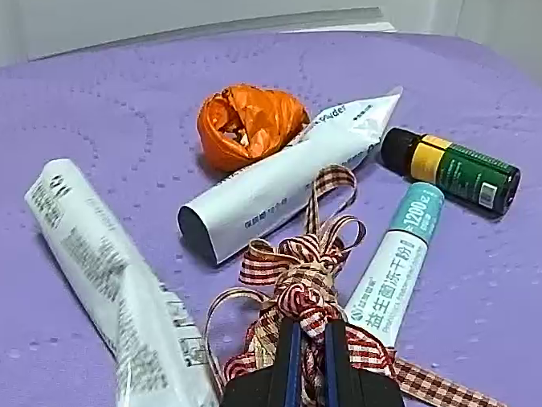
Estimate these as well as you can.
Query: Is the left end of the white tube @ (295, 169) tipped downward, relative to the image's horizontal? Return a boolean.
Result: True
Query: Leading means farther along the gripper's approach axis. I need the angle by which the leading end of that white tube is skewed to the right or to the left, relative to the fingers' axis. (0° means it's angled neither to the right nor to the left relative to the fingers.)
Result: To the right by 43 degrees.
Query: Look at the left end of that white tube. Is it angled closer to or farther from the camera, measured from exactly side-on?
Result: Closer to the camera.
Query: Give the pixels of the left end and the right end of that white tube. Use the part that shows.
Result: (190, 250) and (400, 91)
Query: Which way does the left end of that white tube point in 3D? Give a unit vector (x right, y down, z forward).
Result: x=-0.67, y=0.53, z=-0.51
